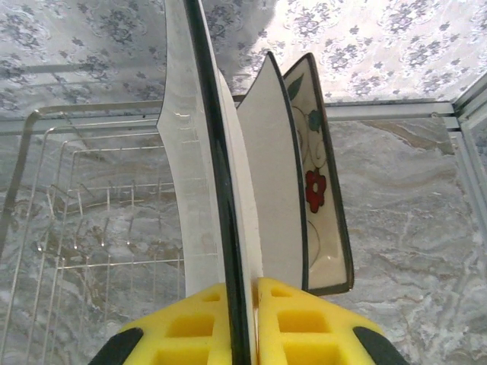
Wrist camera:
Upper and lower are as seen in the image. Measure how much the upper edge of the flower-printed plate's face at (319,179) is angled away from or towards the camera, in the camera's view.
6 deg away
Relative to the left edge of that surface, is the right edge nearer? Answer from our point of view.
Yes
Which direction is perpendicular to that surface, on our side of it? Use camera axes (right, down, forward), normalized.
(-0.96, -0.04, -0.27)
